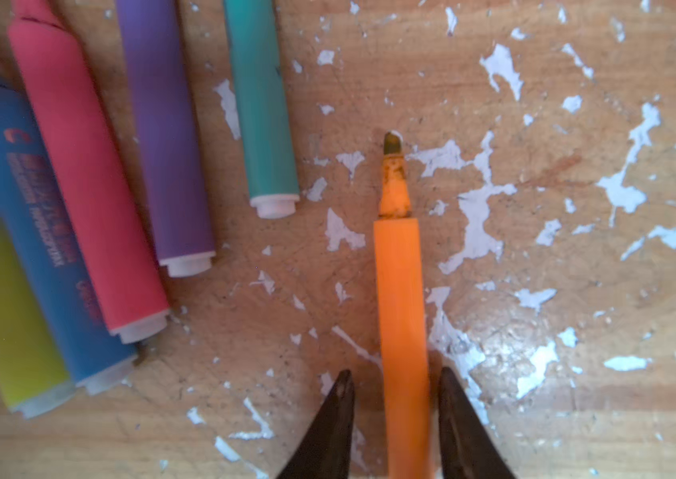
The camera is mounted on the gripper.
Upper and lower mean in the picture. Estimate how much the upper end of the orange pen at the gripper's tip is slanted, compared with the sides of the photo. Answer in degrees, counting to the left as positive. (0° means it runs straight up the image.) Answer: 4
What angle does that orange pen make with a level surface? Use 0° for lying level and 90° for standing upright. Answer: 1°
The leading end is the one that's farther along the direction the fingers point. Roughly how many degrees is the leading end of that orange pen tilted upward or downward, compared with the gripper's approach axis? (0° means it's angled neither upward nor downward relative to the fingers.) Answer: upward by 64°
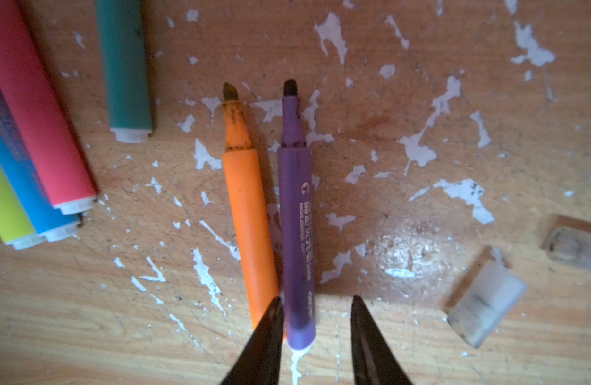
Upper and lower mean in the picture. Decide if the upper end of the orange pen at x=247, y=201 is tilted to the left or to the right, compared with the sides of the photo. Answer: to the left
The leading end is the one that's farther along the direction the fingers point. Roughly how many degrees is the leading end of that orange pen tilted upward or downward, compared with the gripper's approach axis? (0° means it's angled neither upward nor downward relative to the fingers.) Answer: upward by 74°
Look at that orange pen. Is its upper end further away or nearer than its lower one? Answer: nearer
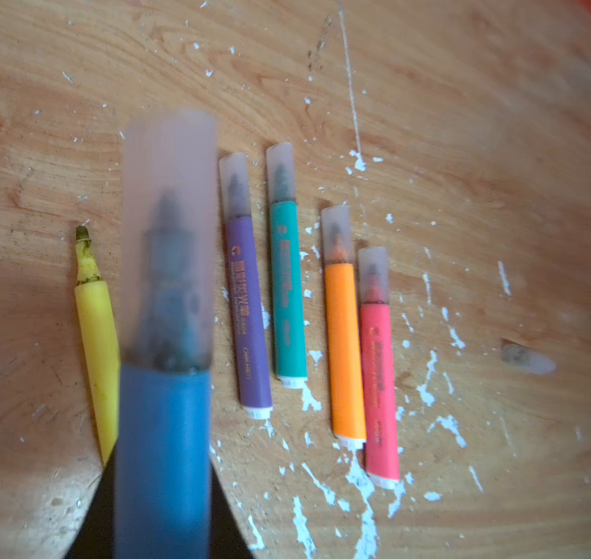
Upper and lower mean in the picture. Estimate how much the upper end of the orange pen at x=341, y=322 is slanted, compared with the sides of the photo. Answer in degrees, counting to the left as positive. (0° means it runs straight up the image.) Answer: 4
